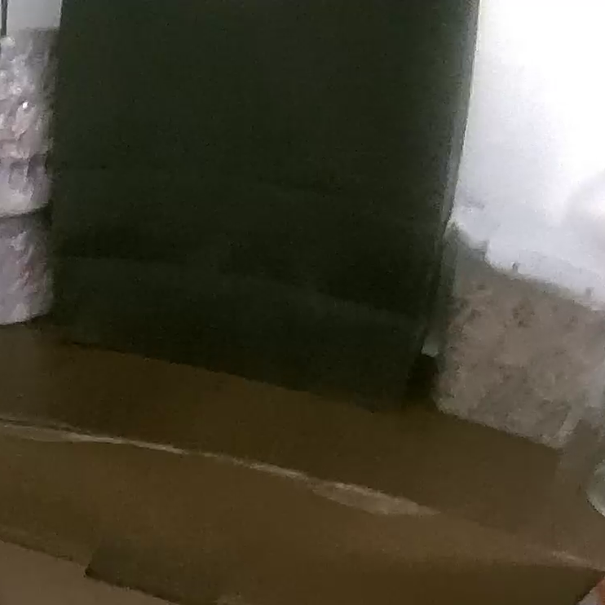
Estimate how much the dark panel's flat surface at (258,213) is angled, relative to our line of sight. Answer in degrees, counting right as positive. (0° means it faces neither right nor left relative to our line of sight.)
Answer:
-22
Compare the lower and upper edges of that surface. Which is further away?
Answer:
Lower
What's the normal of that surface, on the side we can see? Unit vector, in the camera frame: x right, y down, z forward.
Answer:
(-0.31, 0.28, -0.91)
